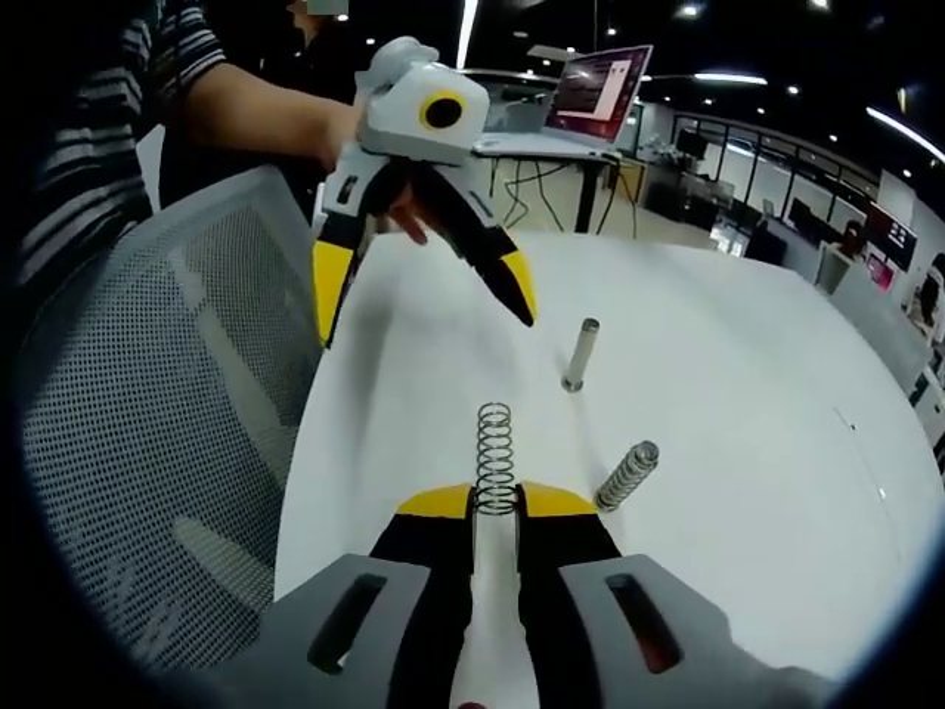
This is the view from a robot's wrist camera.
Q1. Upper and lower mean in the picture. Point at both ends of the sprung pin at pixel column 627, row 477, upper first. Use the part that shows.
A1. column 654, row 443 and column 598, row 510

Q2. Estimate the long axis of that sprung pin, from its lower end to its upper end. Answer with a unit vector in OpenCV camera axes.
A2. (0.04, -0.76, -0.65)

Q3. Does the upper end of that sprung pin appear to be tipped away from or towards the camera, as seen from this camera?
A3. towards

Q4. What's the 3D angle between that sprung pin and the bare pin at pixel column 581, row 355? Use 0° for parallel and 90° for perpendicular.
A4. 3 deg

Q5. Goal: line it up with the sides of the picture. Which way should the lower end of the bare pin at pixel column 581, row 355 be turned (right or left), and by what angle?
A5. turn it right by 19 deg

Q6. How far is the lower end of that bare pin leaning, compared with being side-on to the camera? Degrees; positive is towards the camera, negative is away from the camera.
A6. -40

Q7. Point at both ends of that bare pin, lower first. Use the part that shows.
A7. column 568, row 391 and column 593, row 318

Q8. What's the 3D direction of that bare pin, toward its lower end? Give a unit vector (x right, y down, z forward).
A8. (-0.02, 0.73, 0.68)

